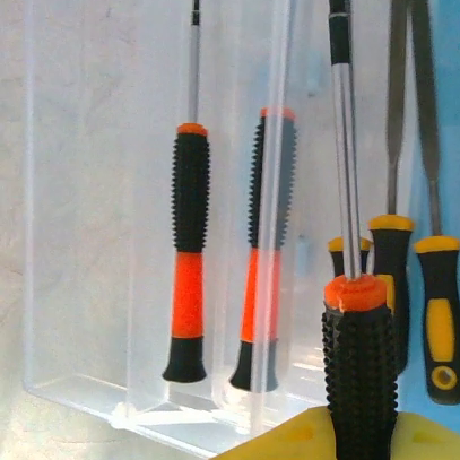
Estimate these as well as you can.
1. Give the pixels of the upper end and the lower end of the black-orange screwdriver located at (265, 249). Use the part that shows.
(278, 107) and (252, 389)
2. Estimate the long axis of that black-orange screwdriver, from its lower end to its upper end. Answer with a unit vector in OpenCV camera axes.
(0.09, -1.00, 0.01)
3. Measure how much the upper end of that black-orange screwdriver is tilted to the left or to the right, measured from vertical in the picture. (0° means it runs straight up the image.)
5° to the right
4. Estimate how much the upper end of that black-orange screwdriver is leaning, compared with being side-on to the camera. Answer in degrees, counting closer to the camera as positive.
2
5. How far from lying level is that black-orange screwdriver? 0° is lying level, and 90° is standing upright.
3°
